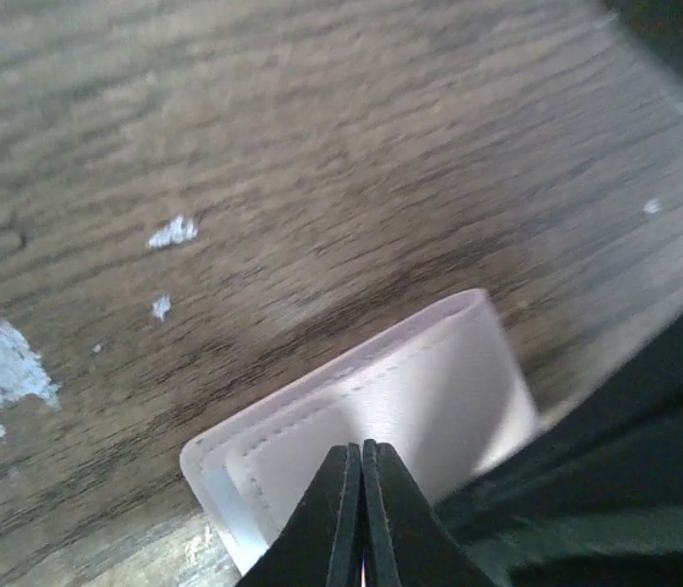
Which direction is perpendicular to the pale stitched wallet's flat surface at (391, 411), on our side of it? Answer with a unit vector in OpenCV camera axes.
[0.28, -0.14, -0.95]
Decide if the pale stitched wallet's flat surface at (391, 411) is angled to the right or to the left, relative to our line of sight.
right
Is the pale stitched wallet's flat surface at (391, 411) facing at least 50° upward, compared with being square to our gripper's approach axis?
no
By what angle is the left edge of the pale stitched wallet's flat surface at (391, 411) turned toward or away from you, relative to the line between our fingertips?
19° toward
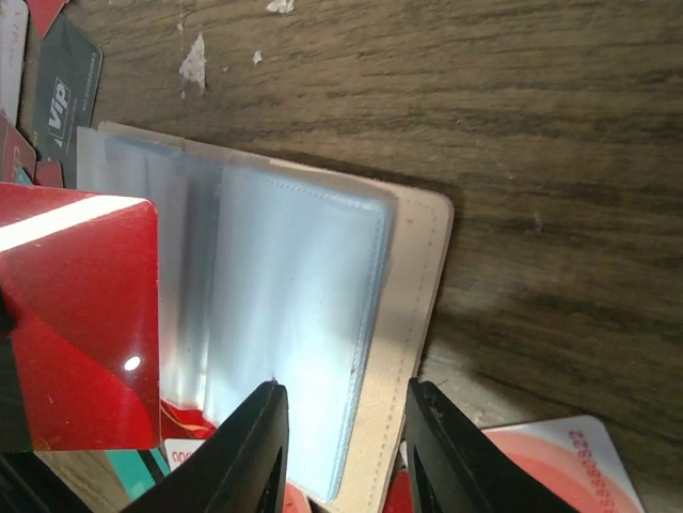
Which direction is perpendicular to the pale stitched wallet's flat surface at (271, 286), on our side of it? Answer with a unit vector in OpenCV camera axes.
[-0.56, 0.17, -0.81]
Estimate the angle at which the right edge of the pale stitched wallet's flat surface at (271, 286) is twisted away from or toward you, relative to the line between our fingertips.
34° toward
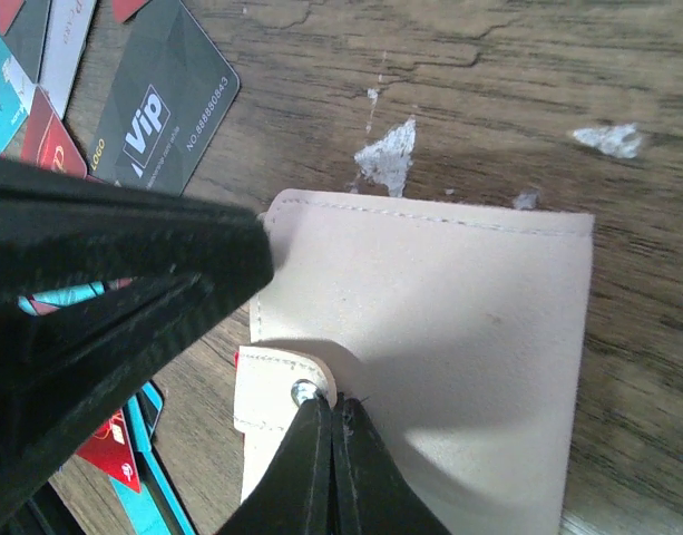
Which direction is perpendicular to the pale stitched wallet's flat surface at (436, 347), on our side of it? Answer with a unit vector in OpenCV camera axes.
[-0.48, 0.05, -0.88]
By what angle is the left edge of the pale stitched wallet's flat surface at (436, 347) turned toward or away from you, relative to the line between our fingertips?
30° away
